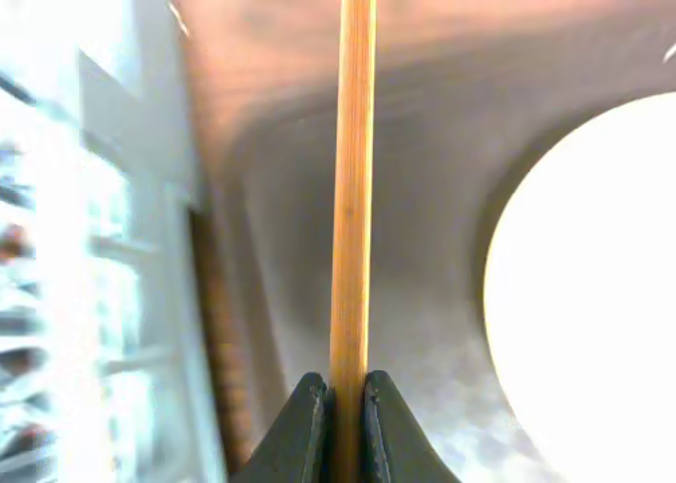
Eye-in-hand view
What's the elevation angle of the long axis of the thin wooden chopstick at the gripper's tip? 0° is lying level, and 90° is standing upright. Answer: 5°
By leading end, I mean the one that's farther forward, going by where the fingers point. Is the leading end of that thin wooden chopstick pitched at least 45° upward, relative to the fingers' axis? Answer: yes
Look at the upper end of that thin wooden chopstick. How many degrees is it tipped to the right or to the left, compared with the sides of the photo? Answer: 2° right
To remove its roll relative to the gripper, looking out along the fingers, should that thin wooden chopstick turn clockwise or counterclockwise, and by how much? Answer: turn it 2° CCW
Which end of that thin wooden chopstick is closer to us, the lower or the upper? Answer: lower
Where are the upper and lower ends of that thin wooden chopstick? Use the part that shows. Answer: column 361, row 0 and column 344, row 482
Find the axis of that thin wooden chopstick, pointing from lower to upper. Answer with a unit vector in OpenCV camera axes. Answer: x=0.04, y=-0.99, z=0.12
